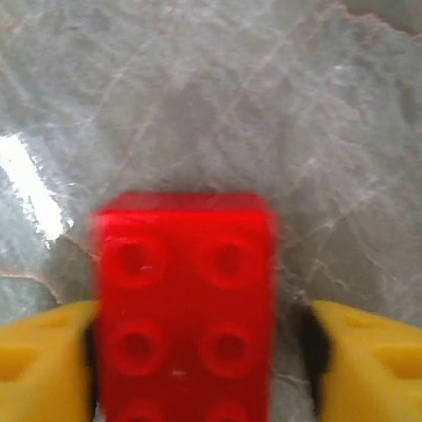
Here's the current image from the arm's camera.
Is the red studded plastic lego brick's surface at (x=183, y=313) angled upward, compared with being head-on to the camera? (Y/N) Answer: N
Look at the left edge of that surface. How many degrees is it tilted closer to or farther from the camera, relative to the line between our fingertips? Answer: farther from the camera by 2 degrees
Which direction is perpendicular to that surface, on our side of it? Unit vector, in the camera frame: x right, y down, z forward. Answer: [-0.01, 0.23, -0.97]
